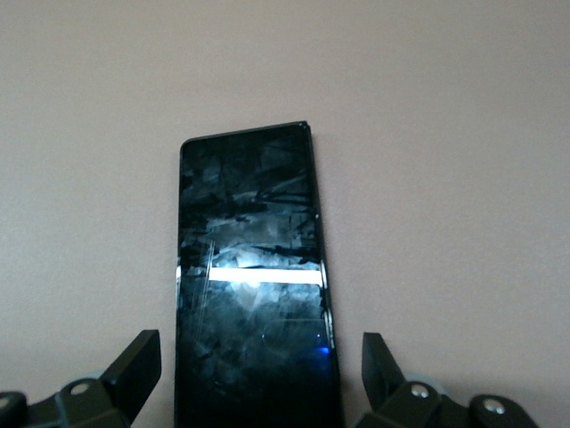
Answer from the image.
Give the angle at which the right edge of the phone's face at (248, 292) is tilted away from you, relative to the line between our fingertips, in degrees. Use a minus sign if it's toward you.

-7

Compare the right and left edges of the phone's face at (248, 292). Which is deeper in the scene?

The left edge

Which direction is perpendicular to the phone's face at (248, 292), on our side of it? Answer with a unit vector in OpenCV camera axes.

x=-0.13, y=-0.29, z=-0.95

